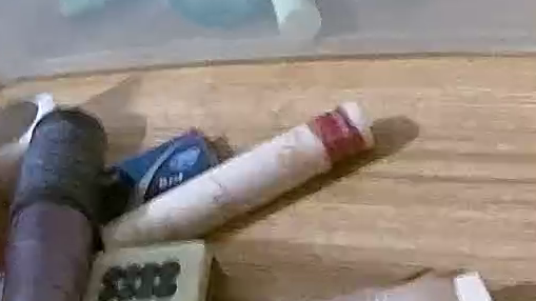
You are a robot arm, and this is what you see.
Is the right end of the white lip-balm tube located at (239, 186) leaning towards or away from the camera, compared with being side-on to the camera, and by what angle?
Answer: 3° away from the camera.
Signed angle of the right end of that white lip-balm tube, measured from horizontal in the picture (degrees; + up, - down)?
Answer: 26
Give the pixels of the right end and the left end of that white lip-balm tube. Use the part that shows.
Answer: (371, 123) and (108, 250)
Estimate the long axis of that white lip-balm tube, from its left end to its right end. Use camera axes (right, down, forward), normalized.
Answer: [0.90, -0.43, 0.12]
